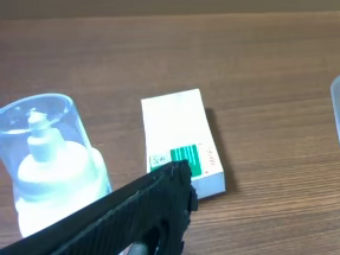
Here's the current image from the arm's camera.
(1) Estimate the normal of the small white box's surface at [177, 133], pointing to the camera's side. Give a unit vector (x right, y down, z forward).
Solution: x=-0.22, y=-0.77, z=-0.60
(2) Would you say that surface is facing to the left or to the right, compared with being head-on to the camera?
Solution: to the left
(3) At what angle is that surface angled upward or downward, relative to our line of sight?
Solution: upward by 51°
